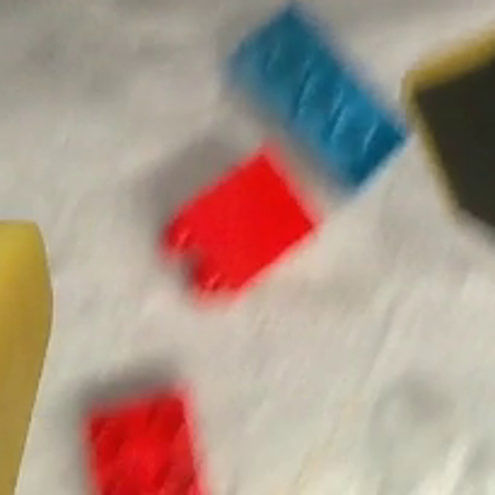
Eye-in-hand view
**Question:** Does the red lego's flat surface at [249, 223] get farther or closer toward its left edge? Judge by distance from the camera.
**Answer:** Closer.

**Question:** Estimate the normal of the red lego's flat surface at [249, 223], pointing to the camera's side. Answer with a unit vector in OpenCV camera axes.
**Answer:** [0.18, -0.05, -0.98]

